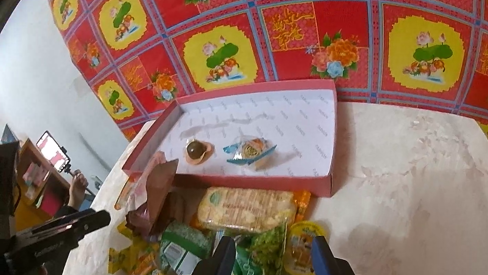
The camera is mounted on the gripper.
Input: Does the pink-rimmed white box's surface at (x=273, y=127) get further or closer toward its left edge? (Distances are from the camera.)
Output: further
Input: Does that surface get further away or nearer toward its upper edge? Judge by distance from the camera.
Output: further away
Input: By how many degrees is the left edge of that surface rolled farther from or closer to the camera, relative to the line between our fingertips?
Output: farther by 12°
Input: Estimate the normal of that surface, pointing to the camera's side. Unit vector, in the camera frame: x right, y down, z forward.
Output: x=-0.31, y=-0.73, z=-0.60
